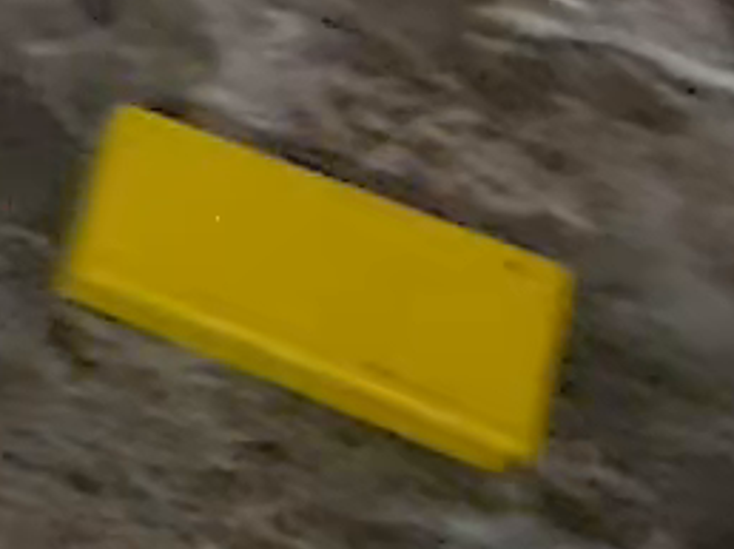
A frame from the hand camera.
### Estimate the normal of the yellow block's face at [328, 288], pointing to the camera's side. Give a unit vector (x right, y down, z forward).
[0.31, -0.21, -0.93]

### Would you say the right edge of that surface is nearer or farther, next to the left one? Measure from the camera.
Farther.

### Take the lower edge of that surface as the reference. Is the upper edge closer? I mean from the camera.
No.

